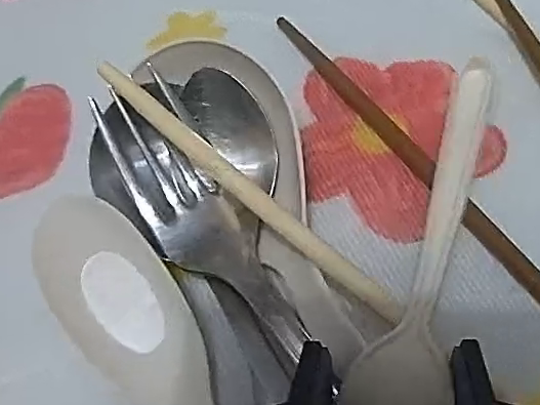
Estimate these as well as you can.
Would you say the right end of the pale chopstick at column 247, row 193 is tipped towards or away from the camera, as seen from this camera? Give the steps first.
Ends: right column 400, row 318; left column 98, row 64
Axis, left to right (right, down, forward): x=0.74, y=0.61, z=-0.29
Result: towards
